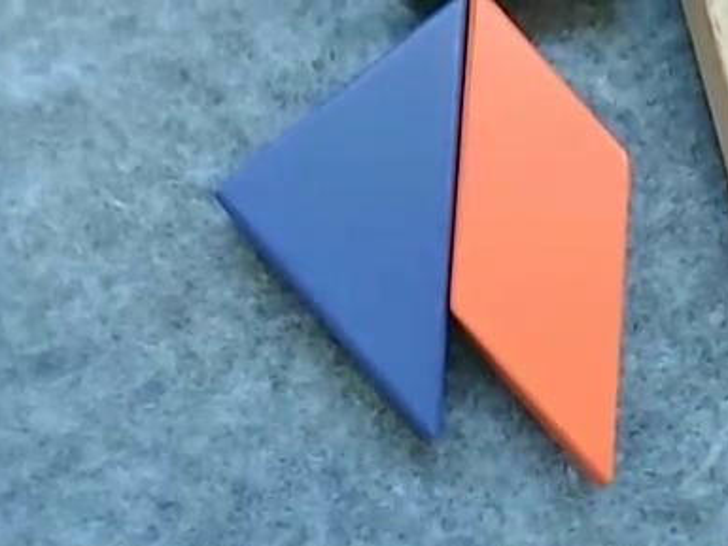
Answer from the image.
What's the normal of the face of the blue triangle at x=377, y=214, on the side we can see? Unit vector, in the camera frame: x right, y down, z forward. x=-0.10, y=-0.24, z=-0.96
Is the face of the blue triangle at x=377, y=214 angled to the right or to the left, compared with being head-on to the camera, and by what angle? To the left by 5°.
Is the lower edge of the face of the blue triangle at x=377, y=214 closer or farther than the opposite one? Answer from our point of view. Closer.
